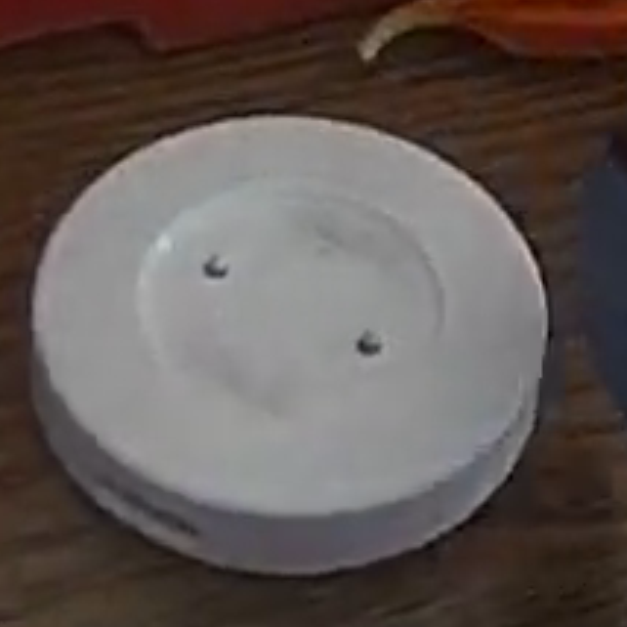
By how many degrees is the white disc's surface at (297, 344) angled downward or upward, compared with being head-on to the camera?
32 degrees up.

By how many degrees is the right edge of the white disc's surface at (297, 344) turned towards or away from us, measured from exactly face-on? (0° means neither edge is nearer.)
5 degrees away.

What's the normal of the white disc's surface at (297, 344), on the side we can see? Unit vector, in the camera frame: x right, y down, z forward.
x=0.08, y=-0.54, z=-0.84

